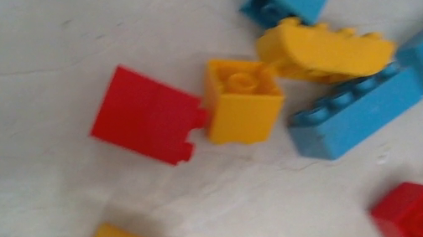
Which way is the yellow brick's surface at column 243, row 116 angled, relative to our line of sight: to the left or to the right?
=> To the right
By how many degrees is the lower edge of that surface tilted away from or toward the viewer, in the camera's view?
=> 40 degrees away from the viewer
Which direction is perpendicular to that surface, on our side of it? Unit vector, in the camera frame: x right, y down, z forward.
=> x=0.20, y=0.62, z=-0.76
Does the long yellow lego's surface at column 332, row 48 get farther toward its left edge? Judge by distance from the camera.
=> No
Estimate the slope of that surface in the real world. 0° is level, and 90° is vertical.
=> 0 degrees
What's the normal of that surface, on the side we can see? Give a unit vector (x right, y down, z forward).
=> x=0.27, y=-0.04, z=-0.96
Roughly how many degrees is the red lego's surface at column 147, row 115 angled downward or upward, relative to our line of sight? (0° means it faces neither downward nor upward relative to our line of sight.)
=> 3 degrees upward
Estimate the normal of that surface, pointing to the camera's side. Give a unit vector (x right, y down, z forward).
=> x=0.26, y=-0.04, z=-0.96
